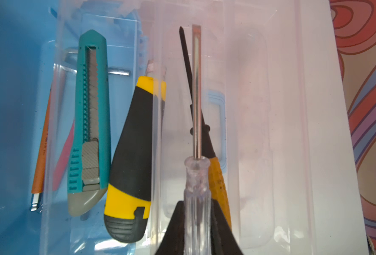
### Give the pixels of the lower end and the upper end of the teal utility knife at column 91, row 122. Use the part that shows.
column 88, row 213 and column 94, row 30

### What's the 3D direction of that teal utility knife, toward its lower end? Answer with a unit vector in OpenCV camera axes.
x=0.05, y=0.99, z=-0.13

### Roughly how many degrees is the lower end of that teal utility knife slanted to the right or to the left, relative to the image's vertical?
2 degrees left

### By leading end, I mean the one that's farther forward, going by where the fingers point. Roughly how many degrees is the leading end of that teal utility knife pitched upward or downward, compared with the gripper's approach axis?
56 degrees up

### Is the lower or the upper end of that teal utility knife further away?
Upper

